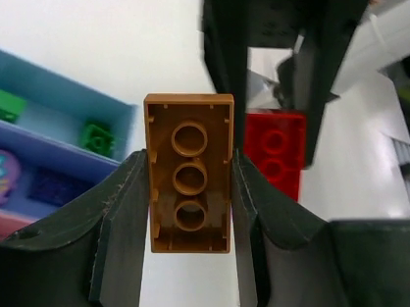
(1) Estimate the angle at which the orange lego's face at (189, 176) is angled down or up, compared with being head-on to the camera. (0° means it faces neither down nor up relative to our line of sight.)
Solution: 27° down.
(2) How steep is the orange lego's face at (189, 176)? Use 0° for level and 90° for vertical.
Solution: 60°.
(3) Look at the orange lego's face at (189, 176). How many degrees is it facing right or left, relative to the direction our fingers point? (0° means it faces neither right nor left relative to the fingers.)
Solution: 3° left.
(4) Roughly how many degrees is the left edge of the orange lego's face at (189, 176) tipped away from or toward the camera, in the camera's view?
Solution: 6° away.
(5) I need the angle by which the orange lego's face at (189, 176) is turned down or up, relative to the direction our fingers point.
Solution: 32° up.
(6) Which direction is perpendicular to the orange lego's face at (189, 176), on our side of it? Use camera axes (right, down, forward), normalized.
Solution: (-0.05, 0.40, -0.91)
